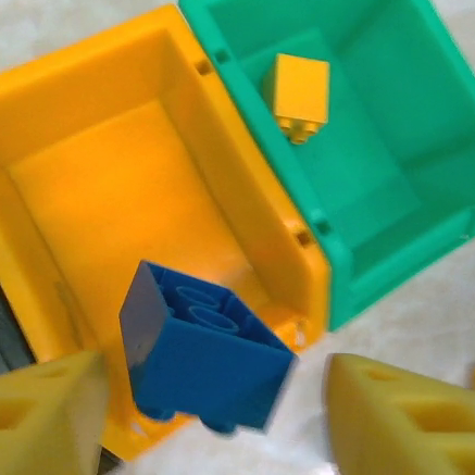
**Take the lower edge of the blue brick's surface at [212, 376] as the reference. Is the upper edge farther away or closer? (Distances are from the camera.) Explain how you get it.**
Normal (right, down, forward): [0.28, 0.22, -0.94]
Result: closer

